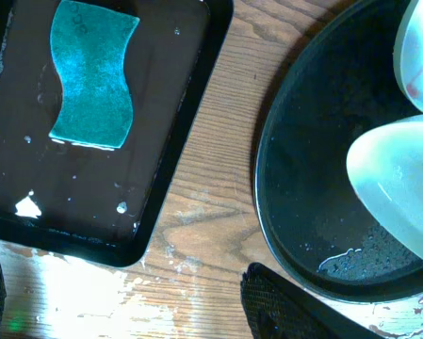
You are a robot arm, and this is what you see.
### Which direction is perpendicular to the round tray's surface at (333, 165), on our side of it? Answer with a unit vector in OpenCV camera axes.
x=0.38, y=0.24, z=-0.89

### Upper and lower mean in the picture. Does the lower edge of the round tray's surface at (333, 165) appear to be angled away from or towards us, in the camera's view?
away from us

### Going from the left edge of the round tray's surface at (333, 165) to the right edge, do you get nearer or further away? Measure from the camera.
further away

